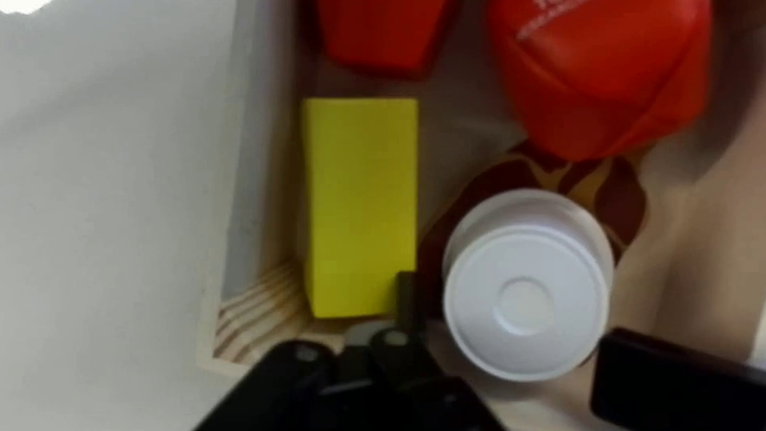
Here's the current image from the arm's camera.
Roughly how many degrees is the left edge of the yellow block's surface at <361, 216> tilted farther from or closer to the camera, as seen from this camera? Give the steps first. Normal (right, down, forward): x=0.10, y=0.11, z=-0.99
Result: Closer to the camera by 3°
